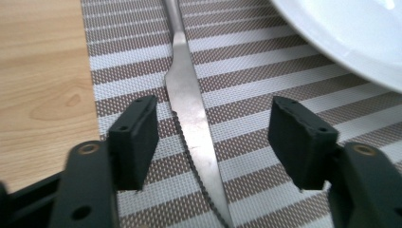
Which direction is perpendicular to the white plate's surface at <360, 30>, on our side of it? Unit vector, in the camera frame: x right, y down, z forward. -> (0.09, -0.40, -0.91)
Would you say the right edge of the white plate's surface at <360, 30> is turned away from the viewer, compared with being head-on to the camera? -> Yep
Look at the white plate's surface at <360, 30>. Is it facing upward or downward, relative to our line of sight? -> Up
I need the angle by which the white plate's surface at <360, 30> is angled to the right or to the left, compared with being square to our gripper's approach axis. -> 7 degrees right
